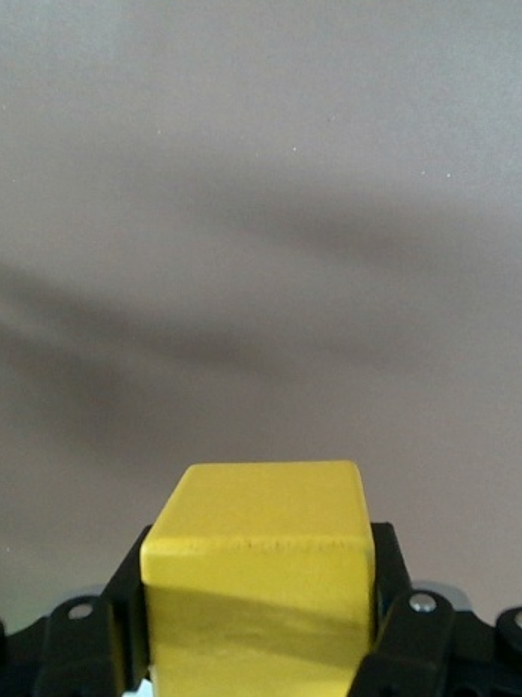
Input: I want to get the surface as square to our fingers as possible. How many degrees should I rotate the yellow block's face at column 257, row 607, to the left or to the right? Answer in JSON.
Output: {"turn": "right", "degrees": 2}
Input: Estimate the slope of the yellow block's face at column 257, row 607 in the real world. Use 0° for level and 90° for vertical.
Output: 16°
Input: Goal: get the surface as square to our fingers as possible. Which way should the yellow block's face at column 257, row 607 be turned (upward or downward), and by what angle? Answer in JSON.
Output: {"turn": "up", "degrees": 1}
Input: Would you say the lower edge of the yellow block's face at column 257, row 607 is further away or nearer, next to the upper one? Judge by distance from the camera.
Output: Further away
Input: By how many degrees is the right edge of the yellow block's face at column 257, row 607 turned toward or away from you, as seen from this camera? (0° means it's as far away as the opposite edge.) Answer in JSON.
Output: {"direction": "toward", "degrees": 7}
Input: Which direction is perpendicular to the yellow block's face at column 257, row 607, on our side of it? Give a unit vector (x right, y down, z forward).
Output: [-0.10, 0.15, -0.98]
